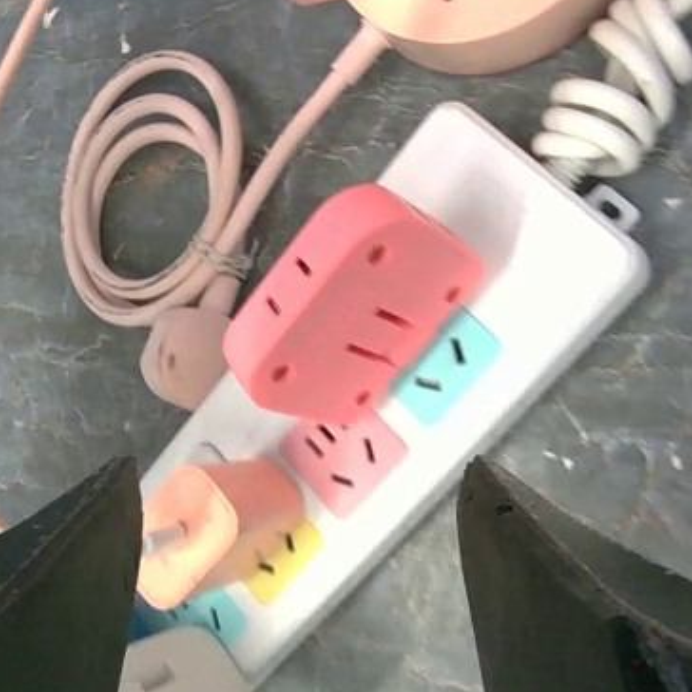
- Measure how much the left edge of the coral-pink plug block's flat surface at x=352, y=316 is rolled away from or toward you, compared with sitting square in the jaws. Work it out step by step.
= Normal (right, down, forward): x=0.50, y=0.64, z=-0.59
Line between the fingertips: x=1.00, y=0.00, z=0.05
Result: Toward me by 28°.
